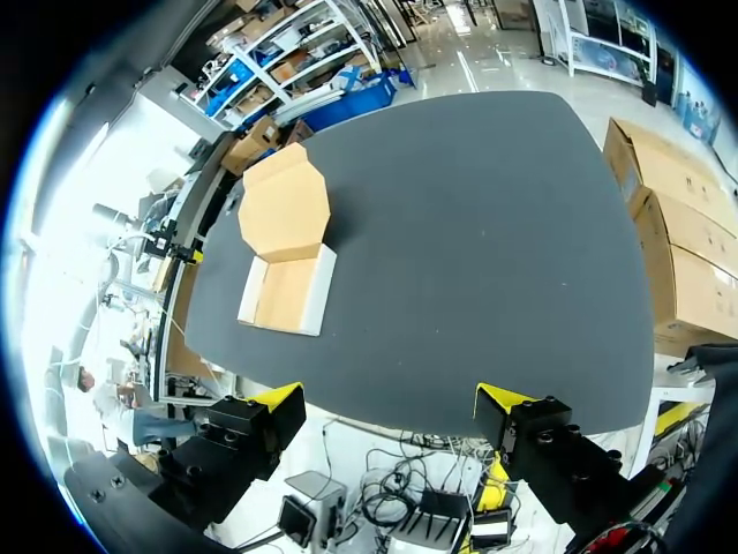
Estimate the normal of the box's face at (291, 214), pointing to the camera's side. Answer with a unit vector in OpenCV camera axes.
(-0.48, 0.30, -0.82)
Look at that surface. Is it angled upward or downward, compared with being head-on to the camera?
Down.
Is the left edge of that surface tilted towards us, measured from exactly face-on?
No.
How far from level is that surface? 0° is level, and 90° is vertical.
38 degrees.
